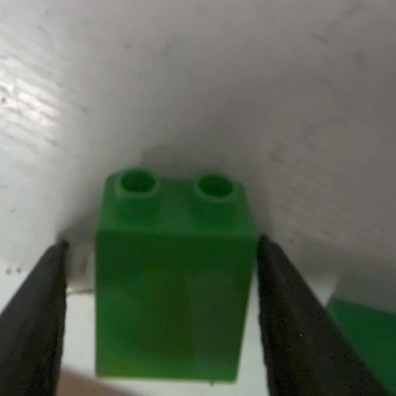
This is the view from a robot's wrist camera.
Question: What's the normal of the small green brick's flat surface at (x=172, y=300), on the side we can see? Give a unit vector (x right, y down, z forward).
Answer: x=0.08, y=0.59, z=-0.80

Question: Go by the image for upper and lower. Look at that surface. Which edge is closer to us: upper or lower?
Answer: The upper edge

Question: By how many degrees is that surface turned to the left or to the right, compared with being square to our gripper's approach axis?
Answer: 0 deg

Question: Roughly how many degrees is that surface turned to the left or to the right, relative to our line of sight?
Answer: 2 deg to the right

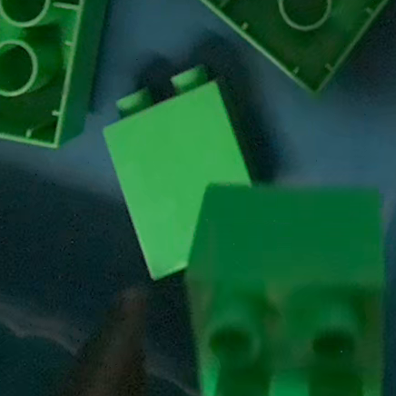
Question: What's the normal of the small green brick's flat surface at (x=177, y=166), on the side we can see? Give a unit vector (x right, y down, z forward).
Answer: x=-0.14, y=0.24, z=-0.96

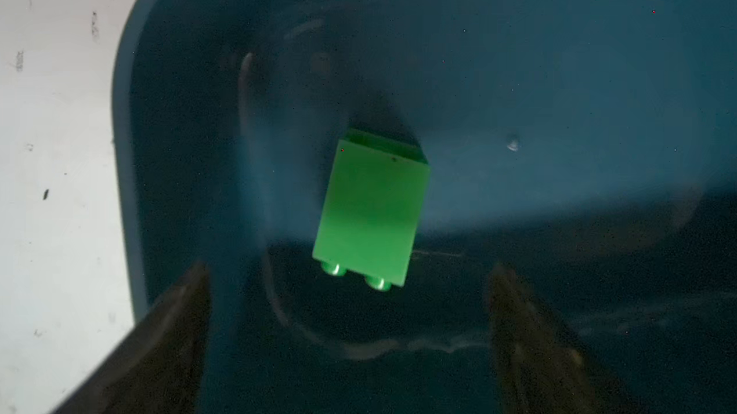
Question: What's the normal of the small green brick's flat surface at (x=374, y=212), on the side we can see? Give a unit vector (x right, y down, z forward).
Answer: x=-0.06, y=0.28, z=-0.96

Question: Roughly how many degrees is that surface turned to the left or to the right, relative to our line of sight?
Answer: 3 deg to the left

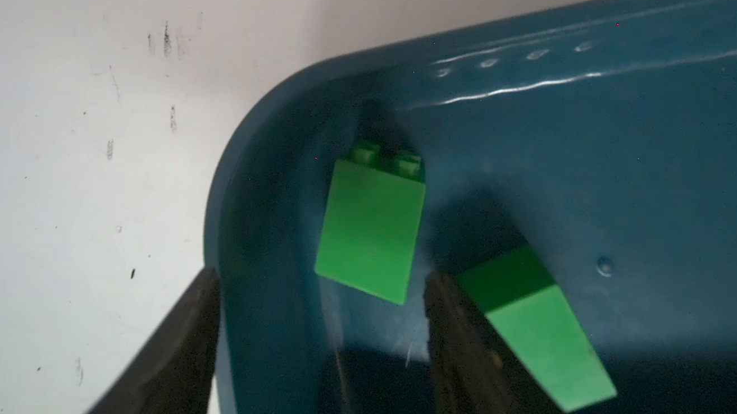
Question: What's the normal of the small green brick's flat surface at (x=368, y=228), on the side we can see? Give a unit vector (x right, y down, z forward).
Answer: x=-0.13, y=0.26, z=-0.96

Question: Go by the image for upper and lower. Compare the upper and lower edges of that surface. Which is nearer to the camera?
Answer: The upper edge

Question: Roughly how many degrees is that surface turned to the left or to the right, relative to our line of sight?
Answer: 8 deg to the left

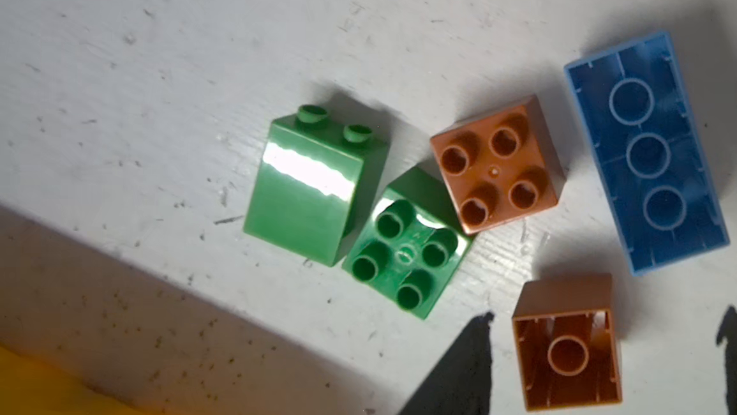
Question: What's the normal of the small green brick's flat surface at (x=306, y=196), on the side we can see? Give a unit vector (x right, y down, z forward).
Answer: x=-0.47, y=0.37, z=-0.80

